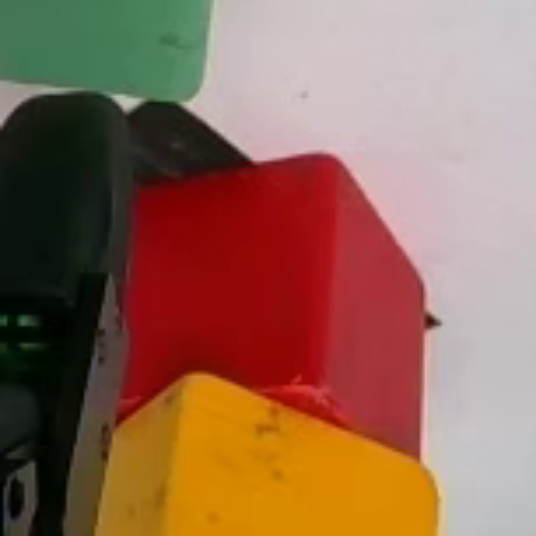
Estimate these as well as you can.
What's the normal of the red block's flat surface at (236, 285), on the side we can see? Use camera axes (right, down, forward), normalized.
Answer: [-0.33, -0.52, -0.78]
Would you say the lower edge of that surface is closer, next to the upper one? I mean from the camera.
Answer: yes
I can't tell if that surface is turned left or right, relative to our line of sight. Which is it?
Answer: left
